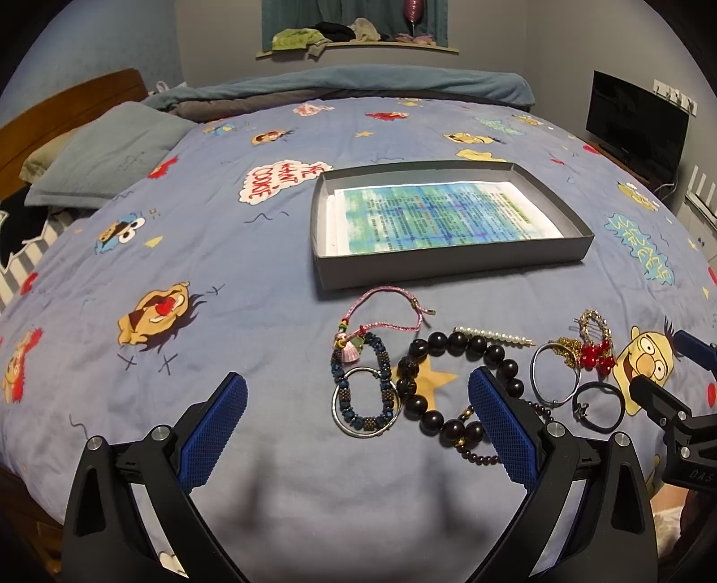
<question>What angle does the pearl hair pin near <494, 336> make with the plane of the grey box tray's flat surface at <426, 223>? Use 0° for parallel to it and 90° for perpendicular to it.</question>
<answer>0°</answer>
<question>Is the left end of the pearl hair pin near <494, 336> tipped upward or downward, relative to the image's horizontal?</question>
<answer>up</answer>
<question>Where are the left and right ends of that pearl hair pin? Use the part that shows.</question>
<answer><453, 328> and <535, 343></answer>
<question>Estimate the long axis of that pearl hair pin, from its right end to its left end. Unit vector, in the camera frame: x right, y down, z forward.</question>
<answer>x=-0.95, y=-0.18, z=0.26</answer>
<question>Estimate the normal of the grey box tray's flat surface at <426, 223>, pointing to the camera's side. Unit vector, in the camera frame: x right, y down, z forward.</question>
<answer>x=-0.08, y=-0.67, z=-0.74</answer>
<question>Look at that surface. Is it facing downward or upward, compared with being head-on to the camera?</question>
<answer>up</answer>
